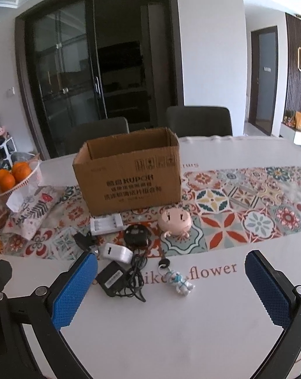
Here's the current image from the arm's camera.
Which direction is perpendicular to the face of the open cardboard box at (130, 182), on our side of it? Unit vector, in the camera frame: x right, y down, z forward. [0.09, 0.59, -0.81]
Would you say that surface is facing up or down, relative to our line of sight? Down
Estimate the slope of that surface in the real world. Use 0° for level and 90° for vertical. 90°
